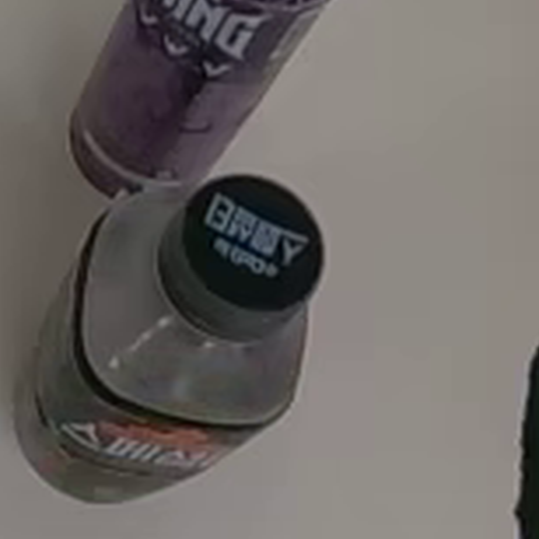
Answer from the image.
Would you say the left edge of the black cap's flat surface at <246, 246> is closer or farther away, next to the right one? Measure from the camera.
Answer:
closer
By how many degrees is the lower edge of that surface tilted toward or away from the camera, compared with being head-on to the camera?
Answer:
toward by 23°
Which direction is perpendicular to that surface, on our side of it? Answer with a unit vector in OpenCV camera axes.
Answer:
(0.34, -0.36, -0.87)
